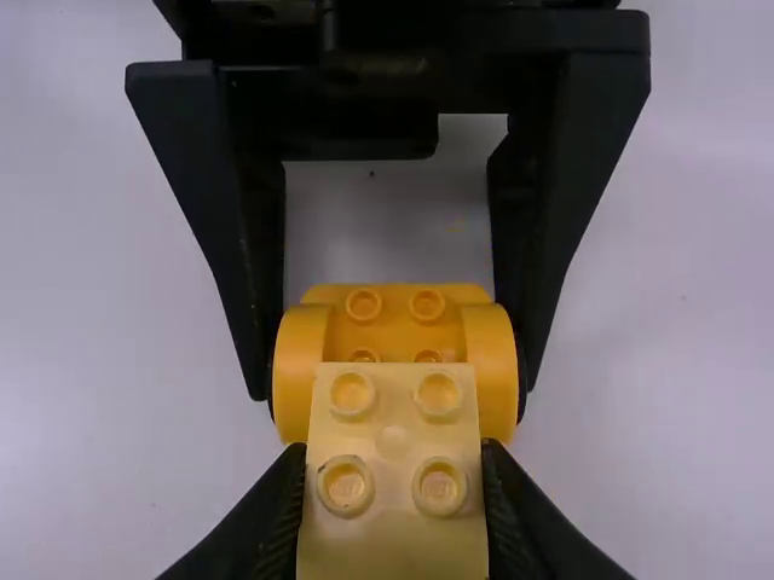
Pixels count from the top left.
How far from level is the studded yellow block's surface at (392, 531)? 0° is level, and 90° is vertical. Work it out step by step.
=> Normal (right, down, forward): [-0.01, -0.49, -0.87]
Up: [-0.04, -0.43, -0.90]
Result: 4 degrees
